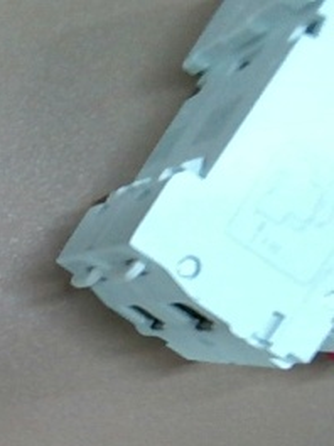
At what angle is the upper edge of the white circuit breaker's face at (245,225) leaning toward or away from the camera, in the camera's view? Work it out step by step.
Normal (right, down, forward): (0.50, -0.12, -0.86)
Result: 8° away
